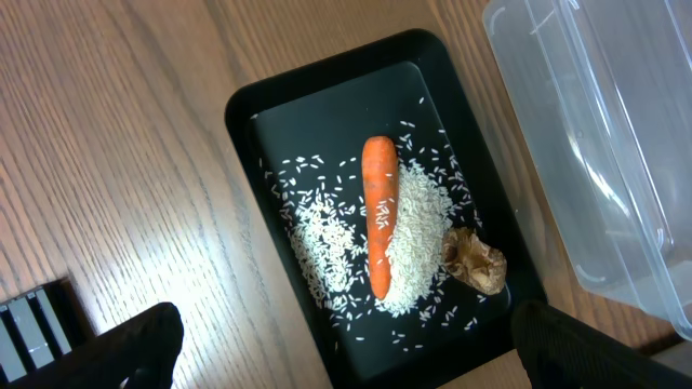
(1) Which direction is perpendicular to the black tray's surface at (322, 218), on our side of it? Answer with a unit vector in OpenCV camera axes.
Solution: (0.11, -0.05, -0.99)
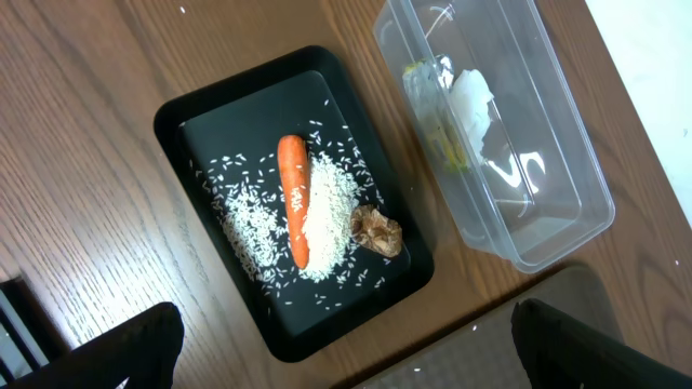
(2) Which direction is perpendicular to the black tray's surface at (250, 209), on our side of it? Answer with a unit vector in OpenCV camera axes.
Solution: (0.22, -0.04, -0.97)
